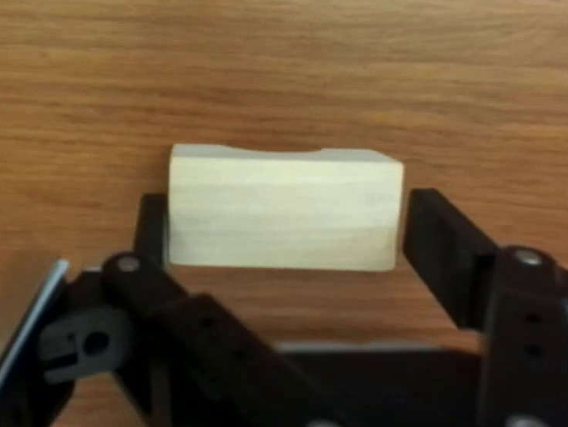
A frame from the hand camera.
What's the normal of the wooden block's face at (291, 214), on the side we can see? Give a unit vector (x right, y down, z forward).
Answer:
x=0.12, y=0.25, z=-0.96
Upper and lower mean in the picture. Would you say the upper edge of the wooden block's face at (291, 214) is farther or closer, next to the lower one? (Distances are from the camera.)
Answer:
Closer.
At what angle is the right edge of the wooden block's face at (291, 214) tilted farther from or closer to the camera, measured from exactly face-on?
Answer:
8° farther.
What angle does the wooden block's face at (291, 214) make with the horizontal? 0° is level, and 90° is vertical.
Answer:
1°.
